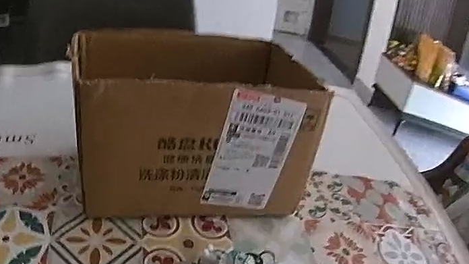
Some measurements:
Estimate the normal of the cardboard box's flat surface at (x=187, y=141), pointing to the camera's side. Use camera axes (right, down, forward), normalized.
[0.31, 0.51, -0.81]

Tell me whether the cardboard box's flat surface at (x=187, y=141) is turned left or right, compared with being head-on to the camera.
right

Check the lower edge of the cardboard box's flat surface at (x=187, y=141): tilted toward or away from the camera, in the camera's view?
away

